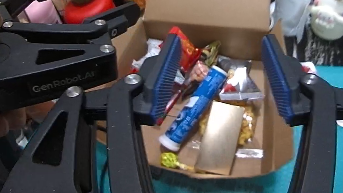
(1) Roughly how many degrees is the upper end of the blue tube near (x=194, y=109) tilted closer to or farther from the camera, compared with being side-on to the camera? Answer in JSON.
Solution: {"direction": "closer", "degrees": 6}
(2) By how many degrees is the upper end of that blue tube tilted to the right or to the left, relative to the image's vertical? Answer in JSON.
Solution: {"direction": "right", "degrees": 35}
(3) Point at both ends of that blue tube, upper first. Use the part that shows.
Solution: (x=220, y=68) and (x=166, y=147)
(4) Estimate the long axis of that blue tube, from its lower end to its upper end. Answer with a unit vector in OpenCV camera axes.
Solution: [0.56, -0.82, -0.11]
